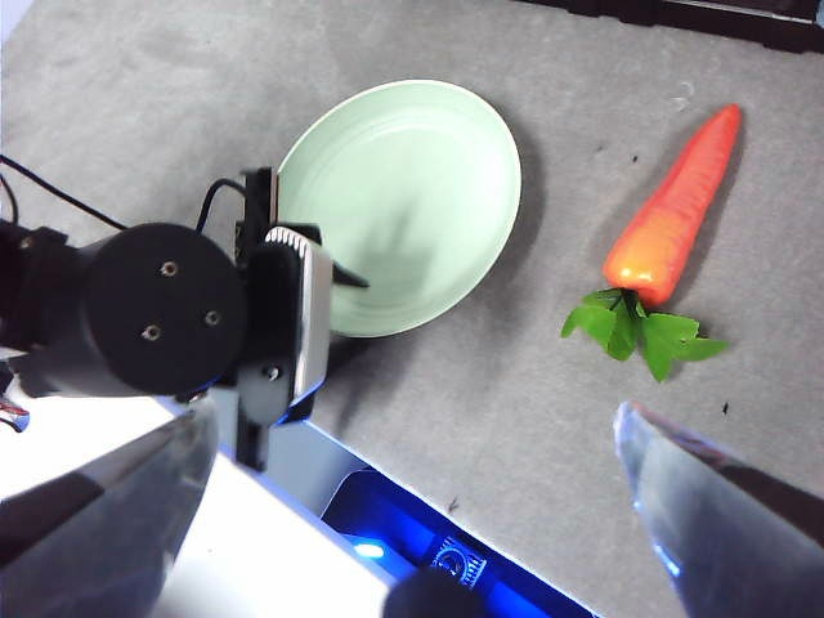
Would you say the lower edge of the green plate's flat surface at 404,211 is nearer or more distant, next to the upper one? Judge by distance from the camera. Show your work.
Normal (right, down, forward): [-0.38, -0.30, -0.87]
Result: Nearer.
